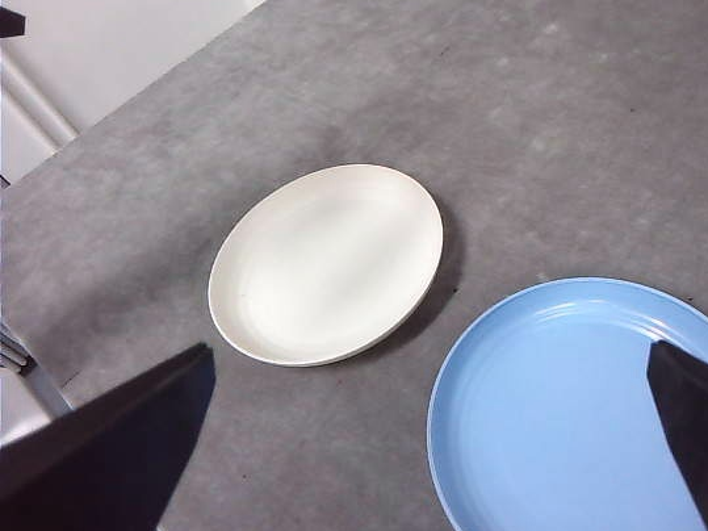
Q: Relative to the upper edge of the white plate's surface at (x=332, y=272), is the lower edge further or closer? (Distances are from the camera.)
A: Closer
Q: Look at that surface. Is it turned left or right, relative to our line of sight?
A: Left
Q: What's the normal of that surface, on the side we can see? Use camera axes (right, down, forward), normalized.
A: (-0.36, -0.58, -0.73)
